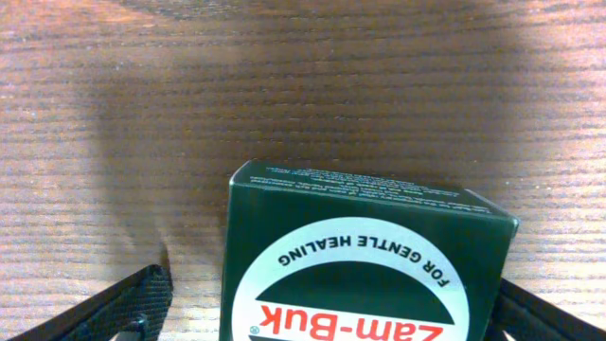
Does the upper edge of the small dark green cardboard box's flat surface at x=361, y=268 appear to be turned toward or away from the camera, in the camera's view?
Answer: Toward
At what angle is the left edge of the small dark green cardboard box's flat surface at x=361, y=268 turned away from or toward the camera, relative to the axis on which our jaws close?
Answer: 0°
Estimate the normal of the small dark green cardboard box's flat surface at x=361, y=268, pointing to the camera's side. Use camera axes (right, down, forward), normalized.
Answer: (-0.01, 0.17, -0.98)
